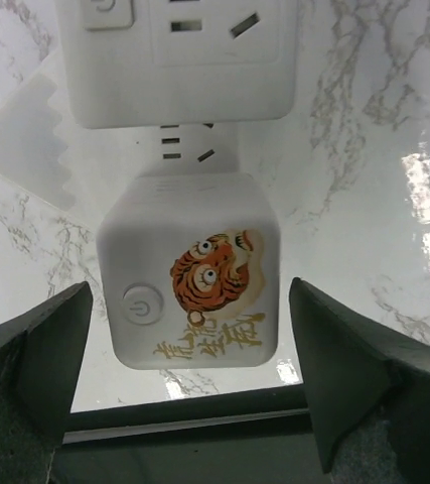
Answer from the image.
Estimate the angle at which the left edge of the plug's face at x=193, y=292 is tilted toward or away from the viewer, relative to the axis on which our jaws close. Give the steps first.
Normal (right, down, forward): (0.01, 0.36, -0.93)
Line between the fingertips: (1.00, -0.01, 0.05)
Result: 2° away
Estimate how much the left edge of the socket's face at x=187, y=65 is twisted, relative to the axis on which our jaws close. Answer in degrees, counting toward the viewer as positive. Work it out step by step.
Normal (right, down, forward): (0.03, 0.37, -0.93)
Line between the fingertips: (1.00, -0.01, 0.05)
Result: -1
